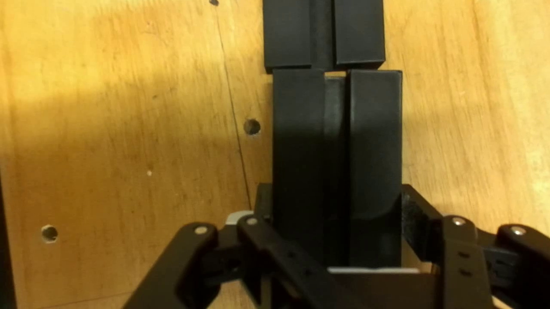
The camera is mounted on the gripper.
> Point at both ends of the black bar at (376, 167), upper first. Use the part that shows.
(378, 68) and (374, 268)
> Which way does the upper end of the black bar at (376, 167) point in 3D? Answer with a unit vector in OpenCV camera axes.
[0.02, -1.00, 0.02]
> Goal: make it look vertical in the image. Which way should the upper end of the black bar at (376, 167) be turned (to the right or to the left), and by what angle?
Turn it left by 1 degree
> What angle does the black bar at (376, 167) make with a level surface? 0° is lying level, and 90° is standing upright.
2 degrees
